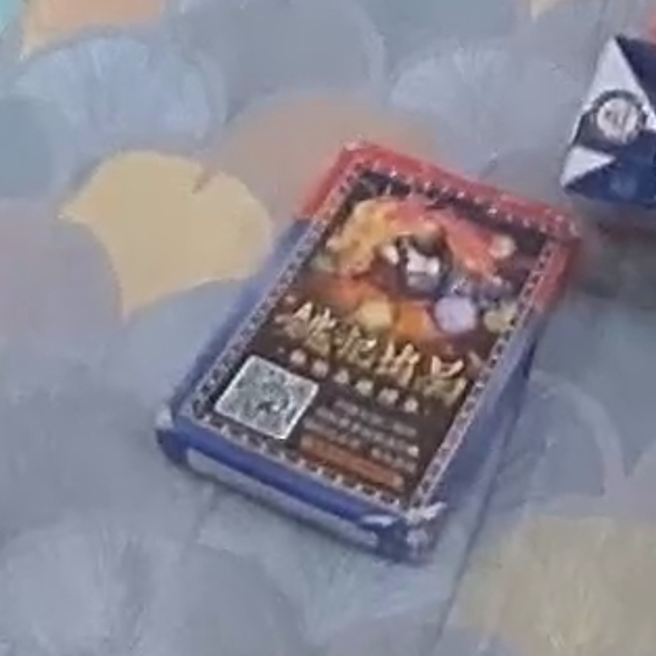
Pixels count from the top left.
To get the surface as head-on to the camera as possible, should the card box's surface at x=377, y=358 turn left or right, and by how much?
turn it 3 degrees left
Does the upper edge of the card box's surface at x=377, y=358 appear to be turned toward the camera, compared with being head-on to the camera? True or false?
false
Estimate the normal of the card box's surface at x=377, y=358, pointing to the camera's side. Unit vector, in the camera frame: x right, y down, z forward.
[0.03, -0.45, -0.89]
